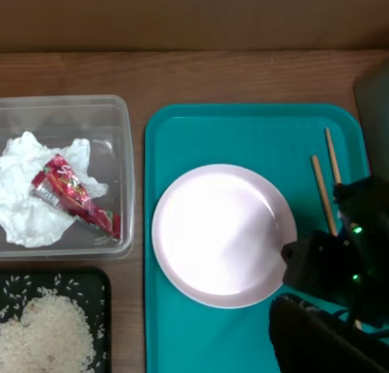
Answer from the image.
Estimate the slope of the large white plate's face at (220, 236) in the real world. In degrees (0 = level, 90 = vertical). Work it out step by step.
Normal (right, down, forward): (0.20, -0.22, -0.95)
Up: (0.19, -0.24, -0.95)
Result: 1°
